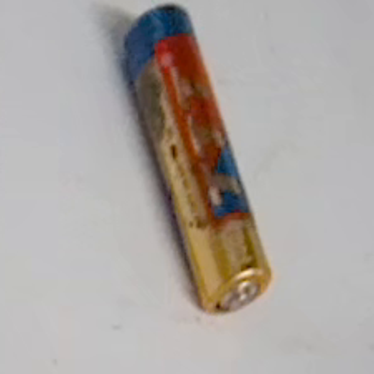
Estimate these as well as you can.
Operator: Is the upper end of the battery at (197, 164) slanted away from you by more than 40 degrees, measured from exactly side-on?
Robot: No
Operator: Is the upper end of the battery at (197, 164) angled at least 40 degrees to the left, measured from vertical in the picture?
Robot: No
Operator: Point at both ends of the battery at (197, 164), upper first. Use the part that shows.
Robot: (148, 11) and (242, 306)
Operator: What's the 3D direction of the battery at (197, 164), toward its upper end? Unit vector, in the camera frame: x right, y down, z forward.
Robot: x=-0.34, y=-0.82, z=0.46
